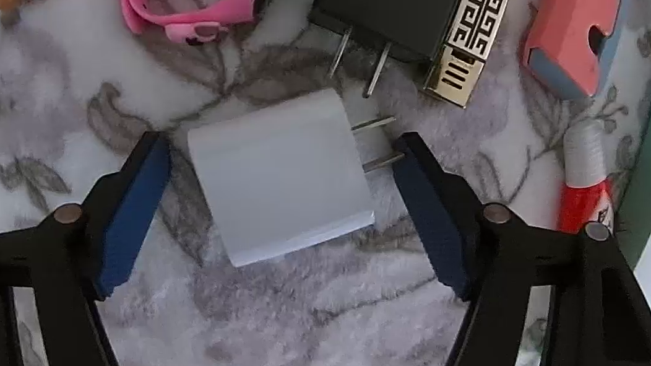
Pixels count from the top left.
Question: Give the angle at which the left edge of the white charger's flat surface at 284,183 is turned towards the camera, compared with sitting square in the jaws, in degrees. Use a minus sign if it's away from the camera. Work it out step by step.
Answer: Normal (right, down, forward): [0.10, 0.22, -0.97]
Line between the fingertips: [0.99, -0.02, 0.14]
Result: -2

